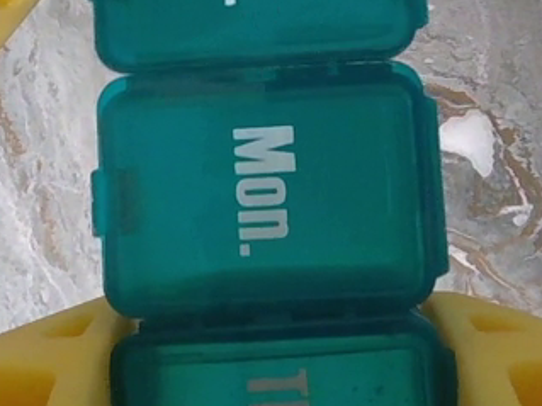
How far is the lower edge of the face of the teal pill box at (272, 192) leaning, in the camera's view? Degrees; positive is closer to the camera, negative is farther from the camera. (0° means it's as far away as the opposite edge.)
-5

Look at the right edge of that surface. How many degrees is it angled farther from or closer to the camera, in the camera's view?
5° closer to the camera

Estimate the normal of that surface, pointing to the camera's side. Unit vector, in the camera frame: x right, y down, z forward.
x=-0.10, y=0.09, z=-0.99

